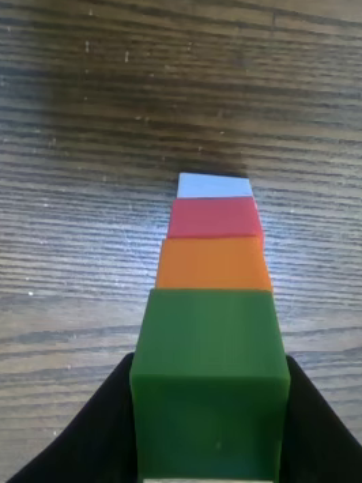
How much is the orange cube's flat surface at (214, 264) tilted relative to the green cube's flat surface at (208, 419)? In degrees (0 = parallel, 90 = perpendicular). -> 69°.
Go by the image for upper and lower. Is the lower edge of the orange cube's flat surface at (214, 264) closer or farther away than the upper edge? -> Closer.
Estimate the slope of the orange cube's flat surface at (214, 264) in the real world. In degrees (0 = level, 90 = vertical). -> 83°.
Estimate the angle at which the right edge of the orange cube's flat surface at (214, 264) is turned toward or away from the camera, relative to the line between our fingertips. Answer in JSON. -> {"direction": "toward", "degrees": 1}
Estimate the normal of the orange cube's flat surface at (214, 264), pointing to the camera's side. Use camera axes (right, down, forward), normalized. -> (-0.03, -0.84, -0.54)
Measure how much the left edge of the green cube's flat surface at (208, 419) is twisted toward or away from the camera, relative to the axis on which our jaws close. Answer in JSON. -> {"direction": "away", "degrees": 1}
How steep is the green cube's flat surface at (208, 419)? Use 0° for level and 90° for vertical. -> 15°.
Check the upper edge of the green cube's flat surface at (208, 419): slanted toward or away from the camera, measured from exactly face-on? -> Toward.
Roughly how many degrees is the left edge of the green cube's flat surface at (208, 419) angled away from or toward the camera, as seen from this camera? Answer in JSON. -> {"direction": "away", "degrees": 2}
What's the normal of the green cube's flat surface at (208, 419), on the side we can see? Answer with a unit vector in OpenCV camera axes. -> (-0.09, 0.20, -0.98)
